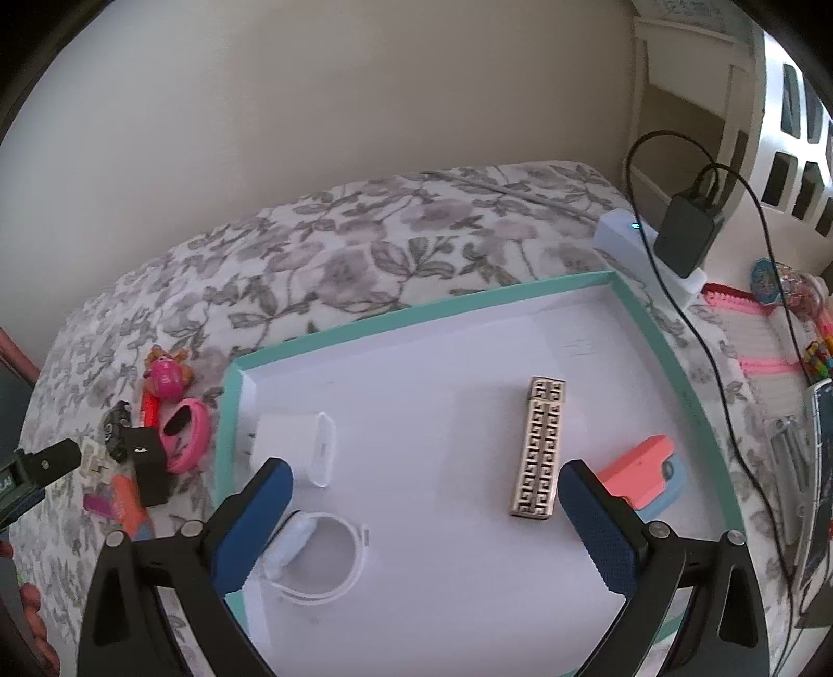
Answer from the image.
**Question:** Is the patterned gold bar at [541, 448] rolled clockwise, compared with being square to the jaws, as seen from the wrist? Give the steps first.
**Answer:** Ends: upper [545, 376]; lower [532, 519]
Axis, lower to upper (right, down, forward): (0.22, -0.80, 0.55)
Fingers: (0.02, -0.17, 0.99)
Result: yes

